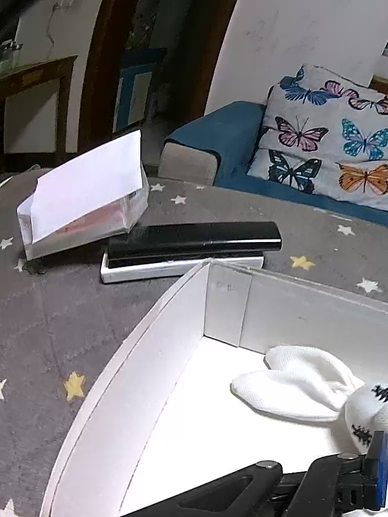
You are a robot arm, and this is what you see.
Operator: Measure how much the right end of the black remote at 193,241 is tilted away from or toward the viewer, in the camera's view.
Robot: away by 4 degrees
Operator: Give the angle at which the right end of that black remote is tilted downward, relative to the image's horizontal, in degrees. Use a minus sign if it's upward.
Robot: -5
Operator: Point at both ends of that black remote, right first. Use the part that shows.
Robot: 281,237 and 107,251
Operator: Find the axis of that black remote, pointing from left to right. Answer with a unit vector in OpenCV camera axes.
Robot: [1.00, -0.06, 0.06]
